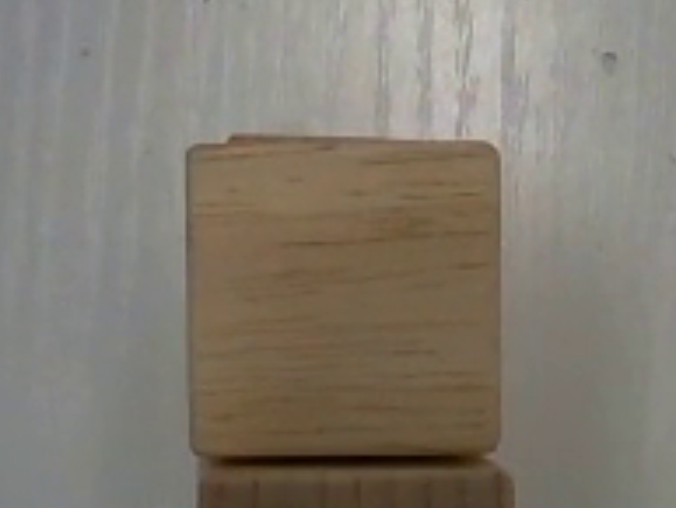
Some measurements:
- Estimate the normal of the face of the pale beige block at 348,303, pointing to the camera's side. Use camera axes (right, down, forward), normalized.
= [-0.04, -0.03, -1.00]
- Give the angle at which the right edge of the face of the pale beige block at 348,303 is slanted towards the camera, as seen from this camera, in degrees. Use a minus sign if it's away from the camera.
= 2
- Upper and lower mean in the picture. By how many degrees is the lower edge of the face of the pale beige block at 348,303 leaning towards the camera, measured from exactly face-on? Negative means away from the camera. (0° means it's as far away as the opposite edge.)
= 0
